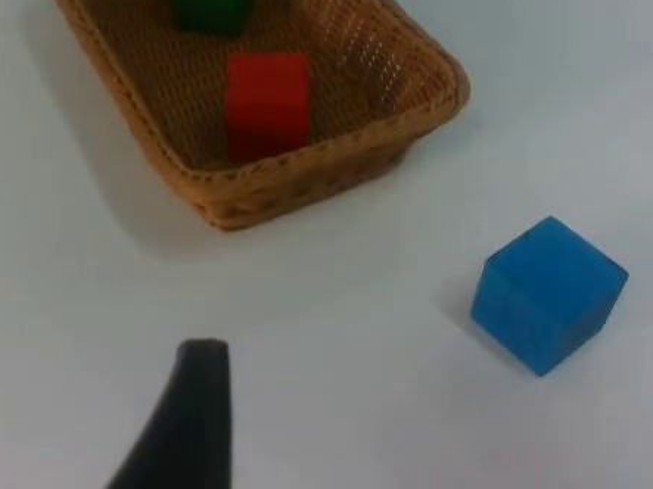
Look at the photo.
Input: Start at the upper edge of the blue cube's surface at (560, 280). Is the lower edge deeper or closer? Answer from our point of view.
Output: closer
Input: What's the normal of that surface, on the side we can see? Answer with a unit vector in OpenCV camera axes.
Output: [0.05, -0.62, -0.78]
